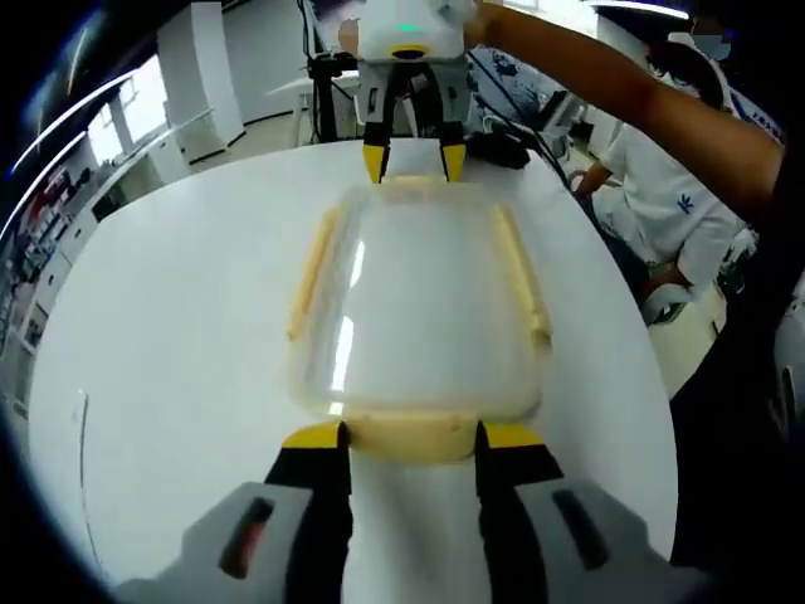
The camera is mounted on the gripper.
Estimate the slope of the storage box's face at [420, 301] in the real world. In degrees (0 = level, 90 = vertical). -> 0 deg
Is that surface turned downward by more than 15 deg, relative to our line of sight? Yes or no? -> no
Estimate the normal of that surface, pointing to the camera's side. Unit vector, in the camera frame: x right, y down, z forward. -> (-0.02, -0.57, -0.82)
